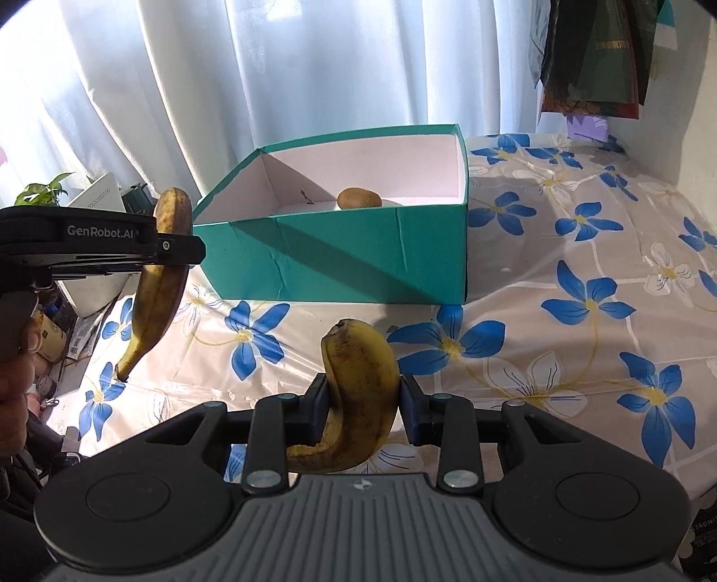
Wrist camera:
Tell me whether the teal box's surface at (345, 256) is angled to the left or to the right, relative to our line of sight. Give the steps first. Normal (right, down, forward): (-0.19, 0.71, -0.68)
Result: left
